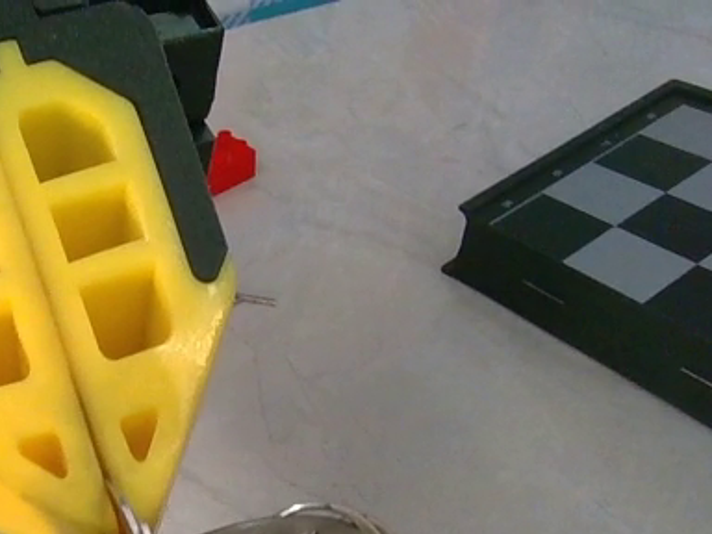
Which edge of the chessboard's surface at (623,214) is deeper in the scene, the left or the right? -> right
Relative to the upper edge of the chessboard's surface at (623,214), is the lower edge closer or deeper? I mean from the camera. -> closer
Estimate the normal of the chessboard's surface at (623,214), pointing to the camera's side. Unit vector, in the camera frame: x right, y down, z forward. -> x=0.11, y=-0.77, z=-0.62
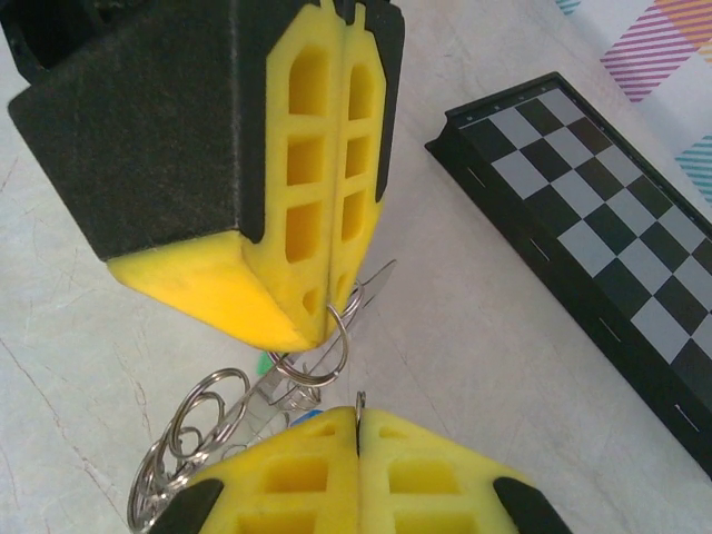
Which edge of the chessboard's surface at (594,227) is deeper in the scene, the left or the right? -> right
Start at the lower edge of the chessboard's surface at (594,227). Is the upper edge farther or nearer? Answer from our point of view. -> farther
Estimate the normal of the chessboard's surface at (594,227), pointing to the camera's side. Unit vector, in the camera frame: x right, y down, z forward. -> x=0.30, y=-0.46, z=-0.84
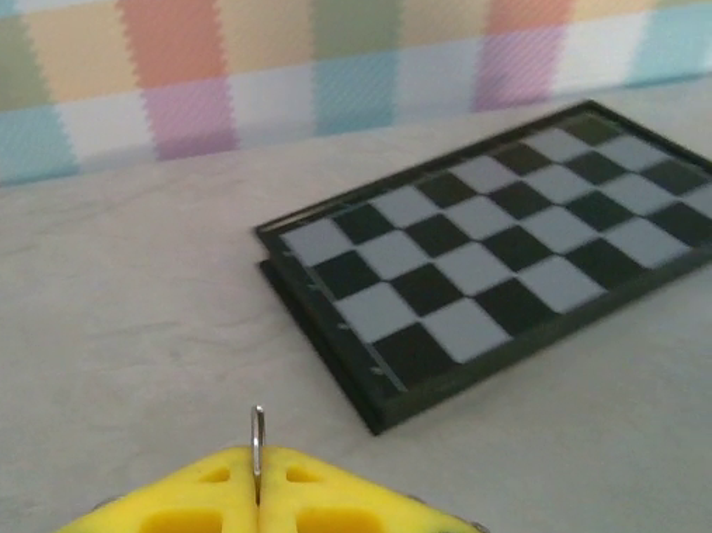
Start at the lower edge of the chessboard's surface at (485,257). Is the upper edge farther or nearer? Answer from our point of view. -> farther
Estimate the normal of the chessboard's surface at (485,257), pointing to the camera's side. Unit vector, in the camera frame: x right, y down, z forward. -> x=0.03, y=-0.69, z=-0.72
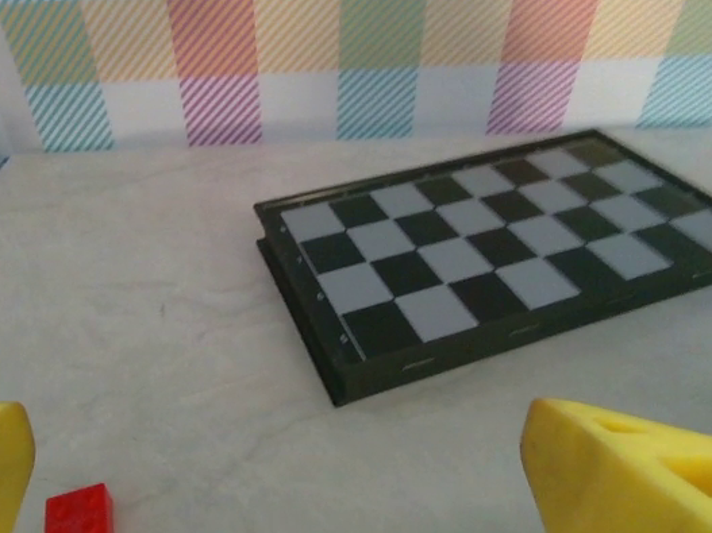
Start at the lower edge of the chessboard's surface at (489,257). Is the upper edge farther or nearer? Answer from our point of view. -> farther
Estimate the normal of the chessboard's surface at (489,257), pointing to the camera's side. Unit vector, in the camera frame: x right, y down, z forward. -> x=0.06, y=-0.73, z=-0.68
